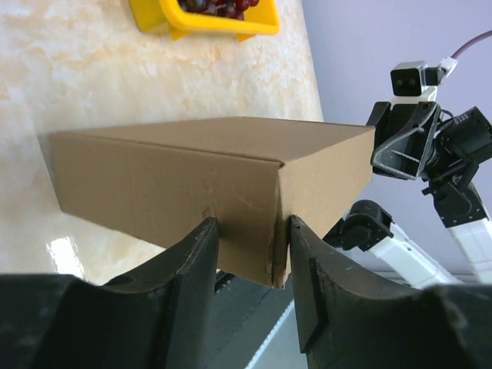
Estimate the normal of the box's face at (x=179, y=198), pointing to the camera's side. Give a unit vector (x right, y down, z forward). (-0.53, 0.21, -0.82)
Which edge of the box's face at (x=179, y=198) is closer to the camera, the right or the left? Right
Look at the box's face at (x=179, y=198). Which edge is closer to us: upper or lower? Upper
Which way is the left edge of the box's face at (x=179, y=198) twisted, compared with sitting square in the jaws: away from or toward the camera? Away
